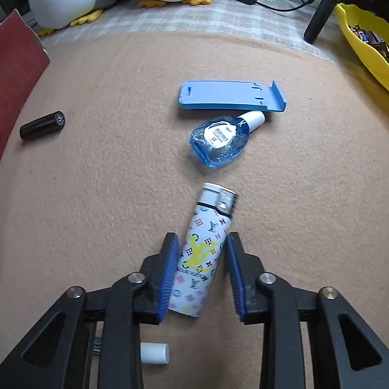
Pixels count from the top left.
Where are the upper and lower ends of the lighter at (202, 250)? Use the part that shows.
(221, 186) and (181, 313)
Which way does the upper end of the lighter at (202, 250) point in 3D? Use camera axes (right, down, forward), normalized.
(0.30, -0.93, 0.20)
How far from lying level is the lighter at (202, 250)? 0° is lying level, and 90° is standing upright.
0 degrees
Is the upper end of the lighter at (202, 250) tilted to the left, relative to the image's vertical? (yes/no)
no
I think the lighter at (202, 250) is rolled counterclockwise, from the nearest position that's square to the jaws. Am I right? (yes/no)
no
